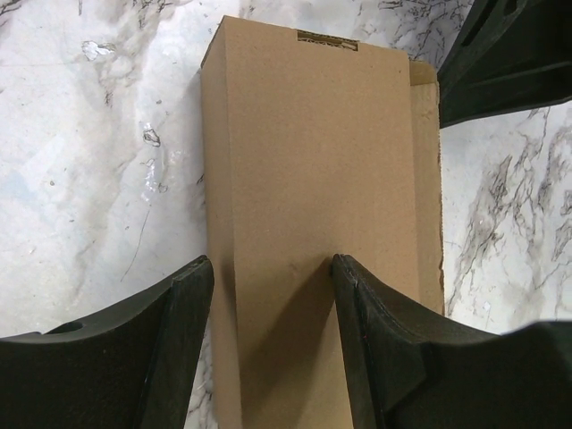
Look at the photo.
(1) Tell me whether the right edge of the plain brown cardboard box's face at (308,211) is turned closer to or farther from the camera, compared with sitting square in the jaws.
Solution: farther
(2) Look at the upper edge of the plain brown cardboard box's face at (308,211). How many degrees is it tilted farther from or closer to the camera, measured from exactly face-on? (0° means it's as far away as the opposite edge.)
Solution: farther by 1°
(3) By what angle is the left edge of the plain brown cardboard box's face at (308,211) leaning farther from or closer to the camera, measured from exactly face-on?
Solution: closer by 26°
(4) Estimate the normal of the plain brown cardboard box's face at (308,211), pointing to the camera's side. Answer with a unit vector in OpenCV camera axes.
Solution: [0.38, -0.01, -0.93]
